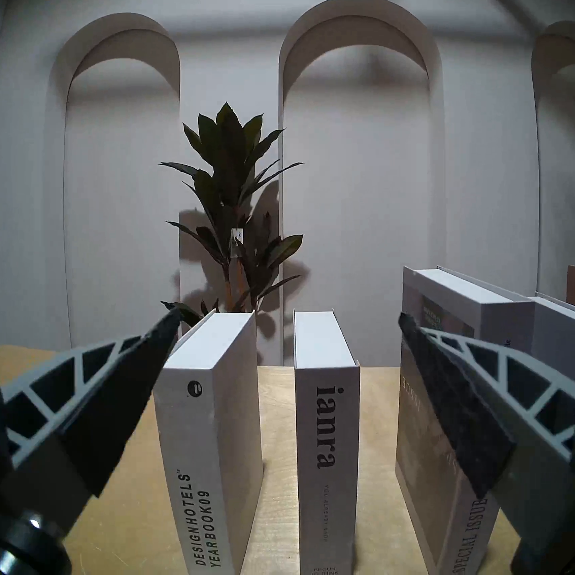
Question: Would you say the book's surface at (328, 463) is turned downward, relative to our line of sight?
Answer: Yes.

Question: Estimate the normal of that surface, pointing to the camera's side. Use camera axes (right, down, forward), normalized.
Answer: (0.00, 0.19, -0.98)

